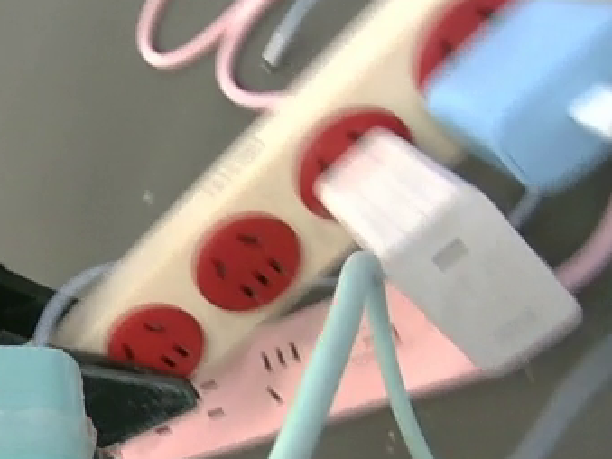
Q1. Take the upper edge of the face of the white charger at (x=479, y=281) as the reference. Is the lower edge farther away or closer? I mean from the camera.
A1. Farther away.

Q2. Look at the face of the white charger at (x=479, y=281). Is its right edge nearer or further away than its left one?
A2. Further away.

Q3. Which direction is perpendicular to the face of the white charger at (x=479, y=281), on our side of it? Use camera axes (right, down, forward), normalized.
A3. x=0.40, y=0.34, z=-0.85

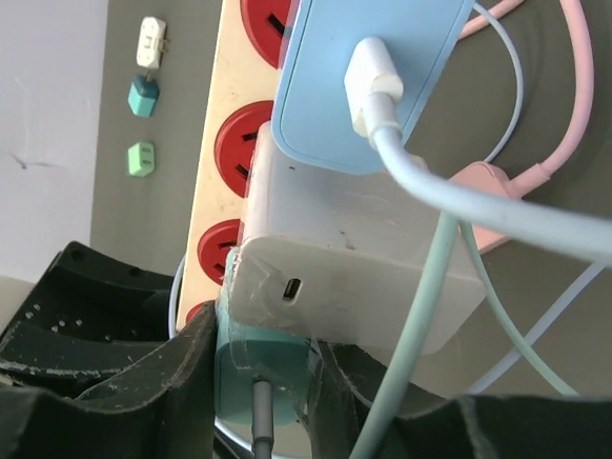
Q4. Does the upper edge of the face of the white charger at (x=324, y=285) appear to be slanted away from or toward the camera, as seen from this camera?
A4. Toward.

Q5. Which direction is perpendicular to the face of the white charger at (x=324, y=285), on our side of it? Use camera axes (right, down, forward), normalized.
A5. x=0.04, y=0.53, z=-0.85

